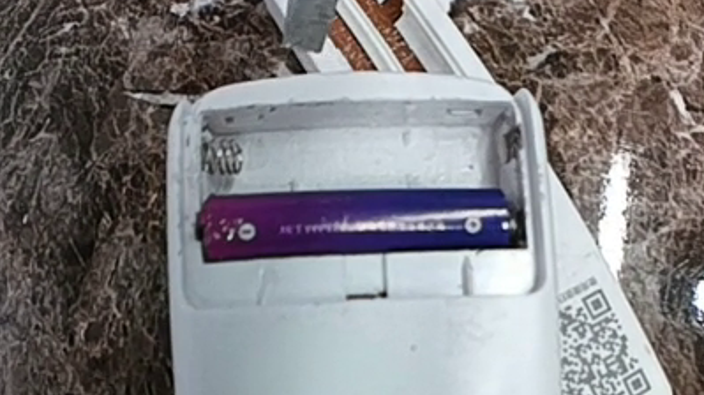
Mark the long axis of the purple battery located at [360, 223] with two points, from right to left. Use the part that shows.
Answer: [523, 220] and [198, 232]
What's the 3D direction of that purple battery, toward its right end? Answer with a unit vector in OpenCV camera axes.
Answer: (1.00, -0.03, 0.07)
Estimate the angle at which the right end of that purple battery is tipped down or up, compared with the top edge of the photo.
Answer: Up by 2 degrees.
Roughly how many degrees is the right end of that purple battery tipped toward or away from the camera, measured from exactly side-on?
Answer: Away by 5 degrees.
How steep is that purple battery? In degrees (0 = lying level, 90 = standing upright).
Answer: 7 degrees.
